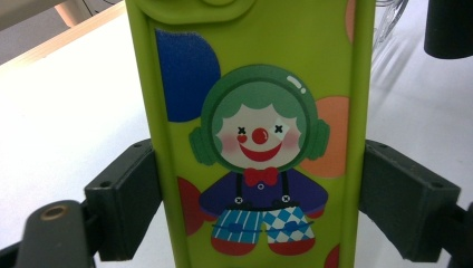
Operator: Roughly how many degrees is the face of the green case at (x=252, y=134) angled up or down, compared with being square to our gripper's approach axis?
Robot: 5° up.
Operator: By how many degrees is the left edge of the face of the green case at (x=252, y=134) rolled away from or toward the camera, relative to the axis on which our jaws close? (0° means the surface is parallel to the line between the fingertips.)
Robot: 0°.
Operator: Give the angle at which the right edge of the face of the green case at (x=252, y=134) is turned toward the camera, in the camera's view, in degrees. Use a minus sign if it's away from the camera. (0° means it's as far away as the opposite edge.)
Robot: -4
